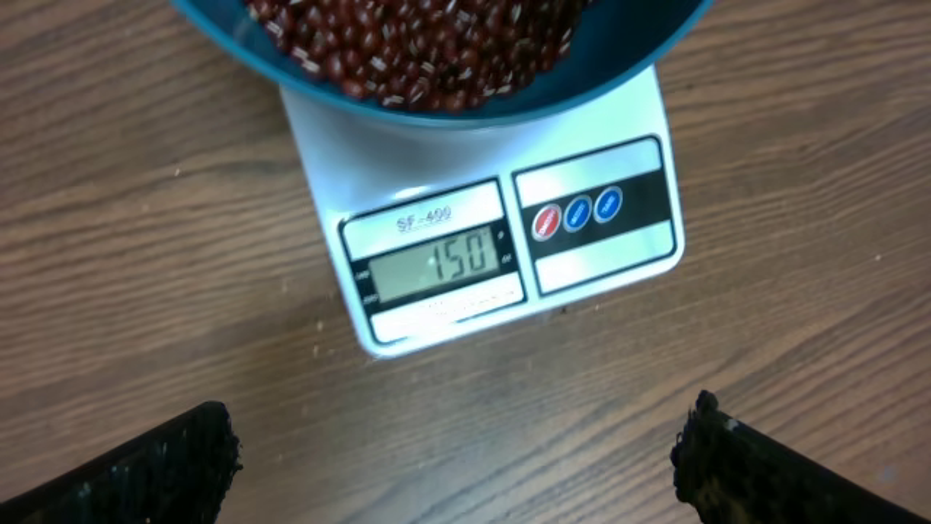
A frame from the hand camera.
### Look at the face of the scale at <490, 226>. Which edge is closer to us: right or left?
The left edge.

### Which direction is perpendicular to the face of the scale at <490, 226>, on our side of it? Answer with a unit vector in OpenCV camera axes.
(0.17, 0.17, -0.97)

